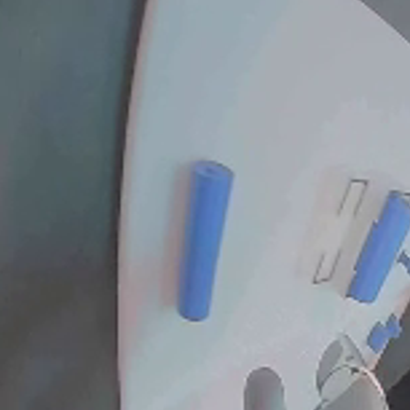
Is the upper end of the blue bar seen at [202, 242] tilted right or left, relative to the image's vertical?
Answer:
right
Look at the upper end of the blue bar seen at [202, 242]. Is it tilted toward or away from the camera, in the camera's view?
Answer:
toward
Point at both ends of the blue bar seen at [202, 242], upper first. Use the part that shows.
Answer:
[215, 162] and [192, 320]
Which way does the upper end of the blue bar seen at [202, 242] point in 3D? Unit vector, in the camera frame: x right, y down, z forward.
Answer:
(0.16, -0.92, -0.36)
